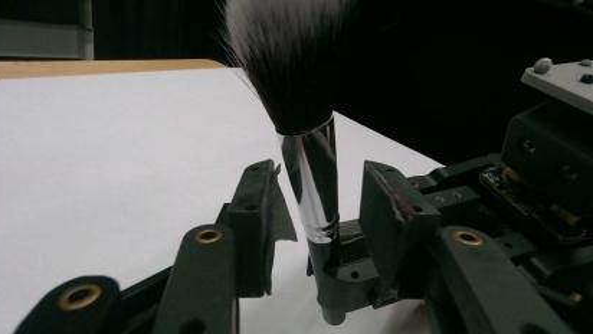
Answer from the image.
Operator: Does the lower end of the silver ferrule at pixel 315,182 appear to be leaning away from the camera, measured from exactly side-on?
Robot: yes
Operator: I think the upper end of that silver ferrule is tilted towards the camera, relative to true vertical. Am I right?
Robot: yes
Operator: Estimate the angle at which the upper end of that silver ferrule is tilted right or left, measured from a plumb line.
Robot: 23 deg left
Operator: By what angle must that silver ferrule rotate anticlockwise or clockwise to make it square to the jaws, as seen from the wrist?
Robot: turn it 10 deg clockwise
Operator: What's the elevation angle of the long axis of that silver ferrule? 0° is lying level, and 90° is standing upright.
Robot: 63 deg
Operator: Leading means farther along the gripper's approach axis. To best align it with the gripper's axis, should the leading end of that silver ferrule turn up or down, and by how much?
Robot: turn it 67 deg up
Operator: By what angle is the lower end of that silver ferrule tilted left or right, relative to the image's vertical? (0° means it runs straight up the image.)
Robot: 8 deg right
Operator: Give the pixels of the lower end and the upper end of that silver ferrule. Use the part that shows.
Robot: 323,243 and 306,123
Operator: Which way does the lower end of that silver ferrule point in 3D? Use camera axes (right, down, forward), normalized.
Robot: [0.14, 0.77, 0.62]
